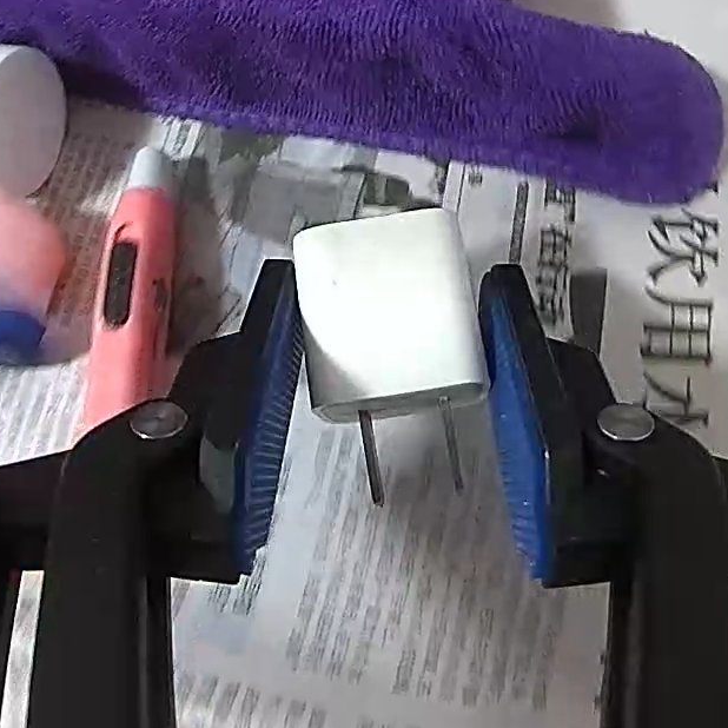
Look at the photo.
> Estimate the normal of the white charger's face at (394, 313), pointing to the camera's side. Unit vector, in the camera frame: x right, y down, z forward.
x=-0.17, y=-0.14, z=-0.97
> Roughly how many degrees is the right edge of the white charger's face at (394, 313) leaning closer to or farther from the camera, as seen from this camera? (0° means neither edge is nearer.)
8 degrees closer to the camera.
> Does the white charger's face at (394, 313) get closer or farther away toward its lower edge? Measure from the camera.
Closer.
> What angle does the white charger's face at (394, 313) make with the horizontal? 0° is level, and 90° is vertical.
5 degrees.
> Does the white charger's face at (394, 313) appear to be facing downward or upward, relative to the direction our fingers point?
Upward.
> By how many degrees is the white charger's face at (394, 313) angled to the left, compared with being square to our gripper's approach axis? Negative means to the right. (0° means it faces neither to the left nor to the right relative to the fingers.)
11
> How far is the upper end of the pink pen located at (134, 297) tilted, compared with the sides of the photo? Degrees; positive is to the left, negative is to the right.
-9
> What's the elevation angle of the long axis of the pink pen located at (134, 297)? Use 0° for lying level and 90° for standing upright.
5 degrees.
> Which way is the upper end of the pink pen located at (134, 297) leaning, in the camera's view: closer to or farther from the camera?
Farther from the camera.
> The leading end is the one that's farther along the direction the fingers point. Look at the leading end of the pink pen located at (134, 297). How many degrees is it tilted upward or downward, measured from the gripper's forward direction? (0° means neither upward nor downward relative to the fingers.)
38 degrees upward.
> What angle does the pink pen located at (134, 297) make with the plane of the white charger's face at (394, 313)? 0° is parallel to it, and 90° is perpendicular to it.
8 degrees.
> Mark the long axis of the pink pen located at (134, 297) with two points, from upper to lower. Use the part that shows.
(161, 150) and (114, 444)
